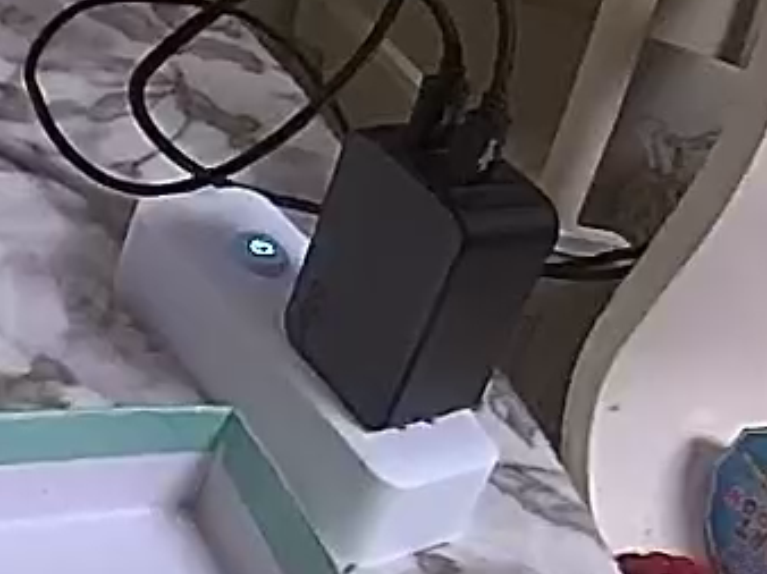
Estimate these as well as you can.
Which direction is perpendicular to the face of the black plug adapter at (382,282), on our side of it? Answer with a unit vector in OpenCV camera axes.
(-0.68, 0.15, -0.72)
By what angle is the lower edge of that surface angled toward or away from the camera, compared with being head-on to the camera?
Away by 12 degrees
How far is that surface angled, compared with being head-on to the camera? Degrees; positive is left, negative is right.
43
